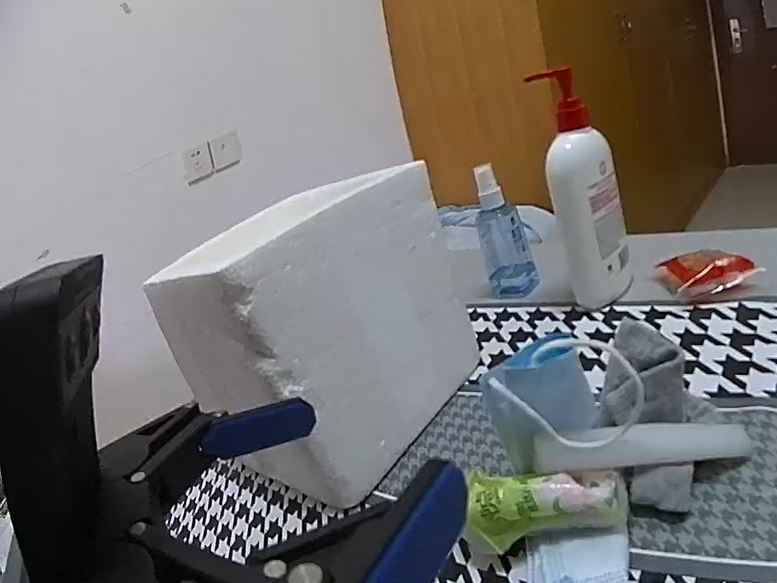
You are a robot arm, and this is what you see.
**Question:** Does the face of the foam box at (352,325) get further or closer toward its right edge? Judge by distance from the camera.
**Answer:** further

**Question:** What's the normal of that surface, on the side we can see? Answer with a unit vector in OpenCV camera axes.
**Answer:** (0.68, -0.02, -0.74)

